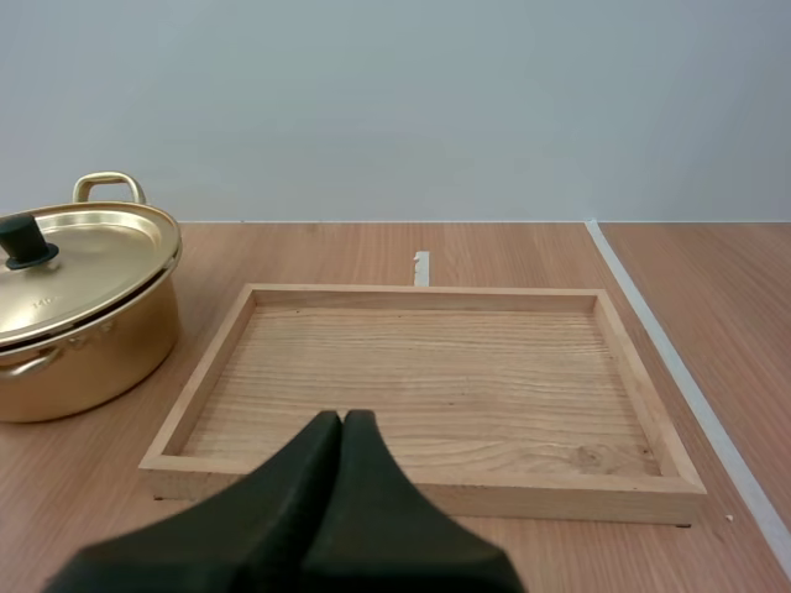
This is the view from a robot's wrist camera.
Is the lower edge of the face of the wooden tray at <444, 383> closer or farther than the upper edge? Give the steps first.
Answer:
Normal (right, down, forward): [-0.03, -0.81, -0.58]
Result: Closer
